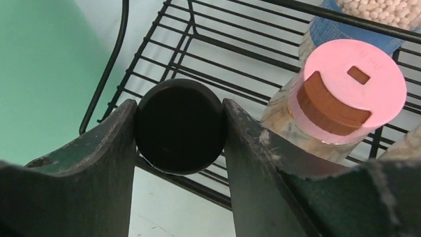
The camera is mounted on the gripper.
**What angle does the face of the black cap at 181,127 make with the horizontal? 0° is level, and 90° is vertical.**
18 degrees

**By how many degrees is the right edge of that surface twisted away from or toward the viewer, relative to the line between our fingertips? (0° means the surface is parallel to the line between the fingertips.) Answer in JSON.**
{"direction": "toward", "degrees": 3}

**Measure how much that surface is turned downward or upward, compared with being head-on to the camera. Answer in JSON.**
{"direction": "down", "degrees": 5}

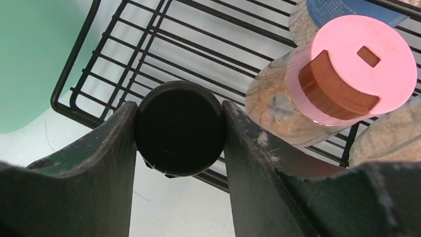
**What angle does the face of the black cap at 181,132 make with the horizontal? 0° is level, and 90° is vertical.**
16 degrees

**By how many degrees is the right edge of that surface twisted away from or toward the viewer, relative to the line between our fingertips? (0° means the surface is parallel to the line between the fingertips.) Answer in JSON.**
{"direction": "toward", "degrees": 2}

